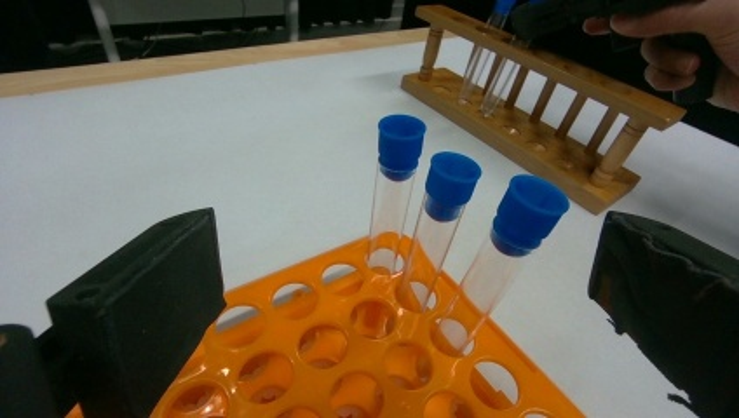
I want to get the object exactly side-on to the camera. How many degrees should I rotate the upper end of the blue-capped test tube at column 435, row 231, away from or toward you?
turn it away from me by 46 degrees
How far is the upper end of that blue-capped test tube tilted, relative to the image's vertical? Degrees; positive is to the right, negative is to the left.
19
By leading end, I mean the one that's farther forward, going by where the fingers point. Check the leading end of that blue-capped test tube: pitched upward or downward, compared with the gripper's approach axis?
down
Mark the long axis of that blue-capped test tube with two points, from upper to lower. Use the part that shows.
column 461, row 154 and column 408, row 309
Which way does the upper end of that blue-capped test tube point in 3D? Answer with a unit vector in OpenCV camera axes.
x=0.12, y=-0.73, z=-0.67
